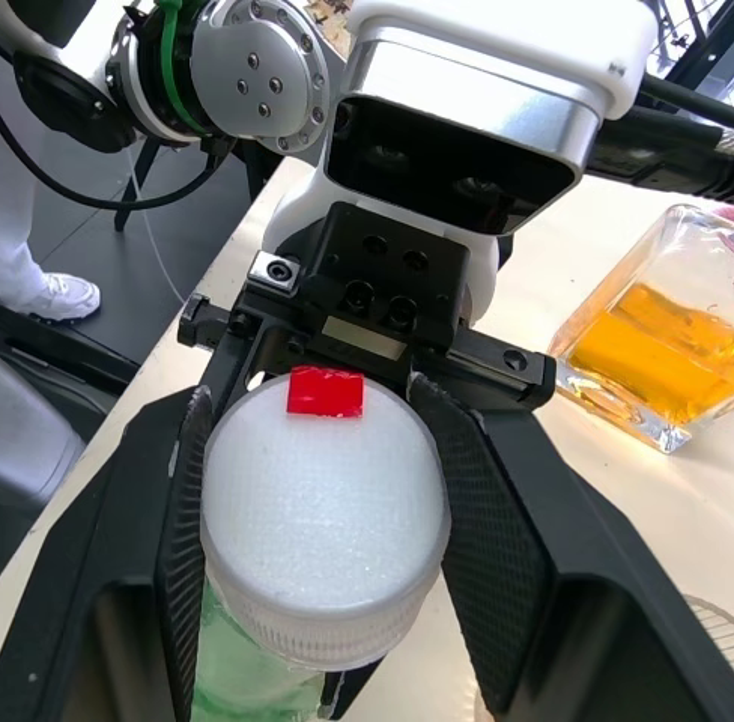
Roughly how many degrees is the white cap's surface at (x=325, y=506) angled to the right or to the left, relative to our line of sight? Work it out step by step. Normal (right, down, forward): [0.11, -0.58, -0.81]
Result: 3° to the right.
